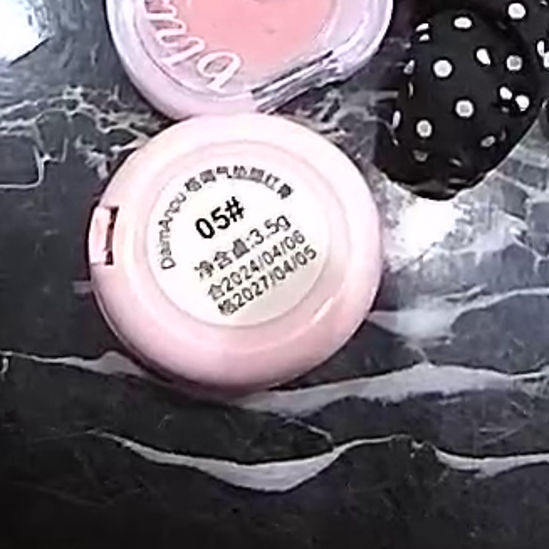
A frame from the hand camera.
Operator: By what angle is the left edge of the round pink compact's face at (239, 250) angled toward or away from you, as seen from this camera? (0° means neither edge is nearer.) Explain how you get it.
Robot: Normal (right, down, forward): (0.07, -0.11, -0.99)
Result: toward by 2°
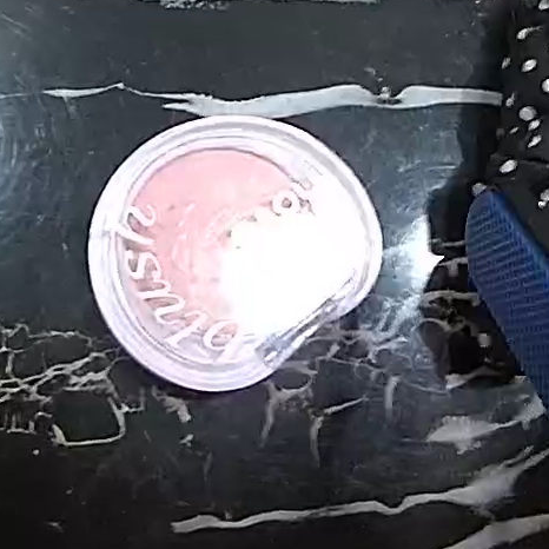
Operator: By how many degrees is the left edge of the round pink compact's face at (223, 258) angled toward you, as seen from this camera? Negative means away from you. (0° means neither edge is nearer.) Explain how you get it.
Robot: Normal (right, down, forward): (0.25, -0.16, -0.95)
Result: 11
